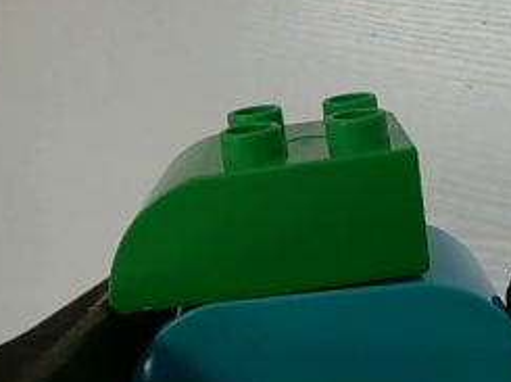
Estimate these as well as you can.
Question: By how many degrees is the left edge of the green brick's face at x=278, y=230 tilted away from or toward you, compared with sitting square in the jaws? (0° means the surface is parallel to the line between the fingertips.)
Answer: 3° toward me

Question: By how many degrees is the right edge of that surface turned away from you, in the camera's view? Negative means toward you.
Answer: -1

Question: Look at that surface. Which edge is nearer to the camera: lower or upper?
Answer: the upper edge

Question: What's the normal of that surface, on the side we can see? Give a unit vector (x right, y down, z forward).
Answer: x=-0.05, y=0.23, z=-0.97

